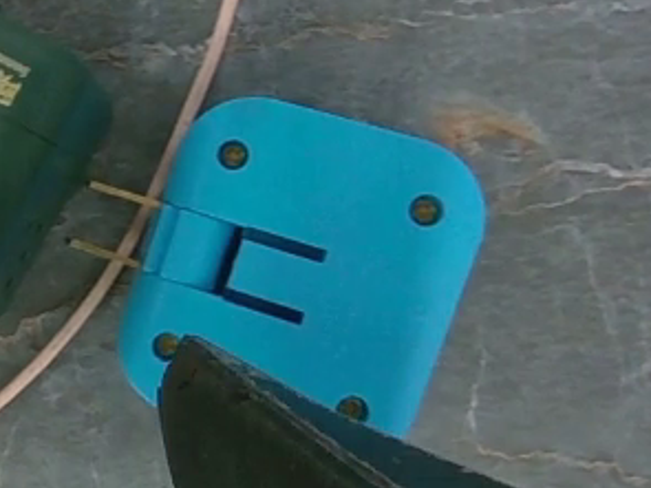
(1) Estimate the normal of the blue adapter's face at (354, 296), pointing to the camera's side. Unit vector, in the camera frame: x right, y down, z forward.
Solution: [0.10, -0.01, -0.99]
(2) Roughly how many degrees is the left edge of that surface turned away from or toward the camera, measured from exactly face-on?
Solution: toward the camera by 7°
